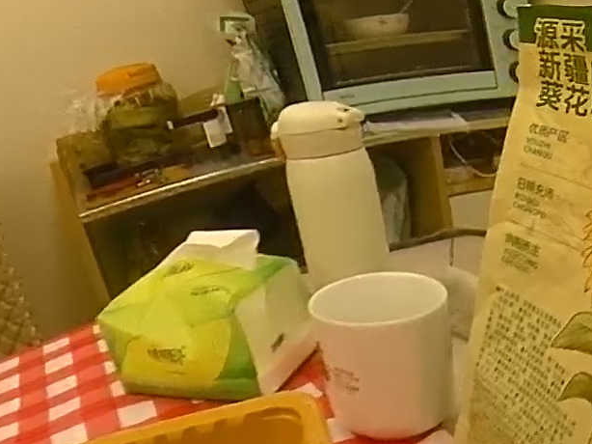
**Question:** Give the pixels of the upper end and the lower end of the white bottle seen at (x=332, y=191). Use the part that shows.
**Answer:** (x=309, y=101) and (x=354, y=283)

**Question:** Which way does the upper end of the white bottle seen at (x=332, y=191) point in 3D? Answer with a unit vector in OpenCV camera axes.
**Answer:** (-0.22, -0.95, -0.20)

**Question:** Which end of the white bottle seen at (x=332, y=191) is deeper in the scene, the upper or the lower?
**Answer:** The lower end.

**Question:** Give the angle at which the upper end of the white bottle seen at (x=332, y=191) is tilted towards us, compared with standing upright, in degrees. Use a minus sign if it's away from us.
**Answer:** -4

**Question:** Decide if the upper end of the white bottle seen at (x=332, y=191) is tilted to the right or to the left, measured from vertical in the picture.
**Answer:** To the left.

